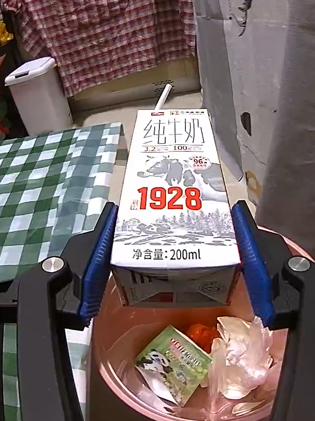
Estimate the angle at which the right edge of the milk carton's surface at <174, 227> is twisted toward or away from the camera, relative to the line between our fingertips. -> Toward the camera by 1°.
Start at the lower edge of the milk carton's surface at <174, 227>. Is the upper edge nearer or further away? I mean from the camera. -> Further away.
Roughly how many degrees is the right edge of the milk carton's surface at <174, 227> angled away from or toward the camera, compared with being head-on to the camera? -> Toward the camera by 1°.
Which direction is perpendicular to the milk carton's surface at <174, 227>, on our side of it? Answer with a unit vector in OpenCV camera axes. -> x=-0.05, y=-0.63, z=-0.78
